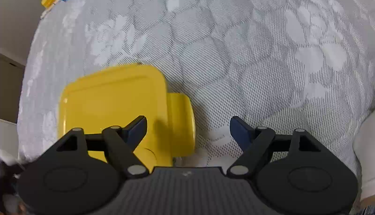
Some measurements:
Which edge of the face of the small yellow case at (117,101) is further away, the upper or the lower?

the upper edge

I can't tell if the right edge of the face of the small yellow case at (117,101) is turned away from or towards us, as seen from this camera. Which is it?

towards us

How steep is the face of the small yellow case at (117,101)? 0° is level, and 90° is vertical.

3 deg

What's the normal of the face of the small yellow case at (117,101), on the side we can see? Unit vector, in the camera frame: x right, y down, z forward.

[-0.30, -0.12, -0.94]

